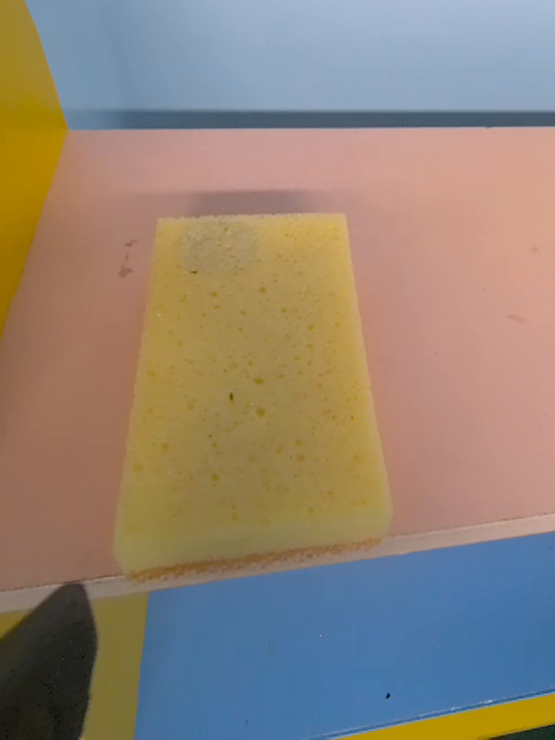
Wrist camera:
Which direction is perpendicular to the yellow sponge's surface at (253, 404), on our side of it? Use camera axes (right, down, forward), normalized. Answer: [-0.03, -0.52, -0.85]
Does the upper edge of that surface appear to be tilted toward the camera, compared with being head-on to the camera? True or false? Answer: false
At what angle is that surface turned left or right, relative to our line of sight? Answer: 4° left
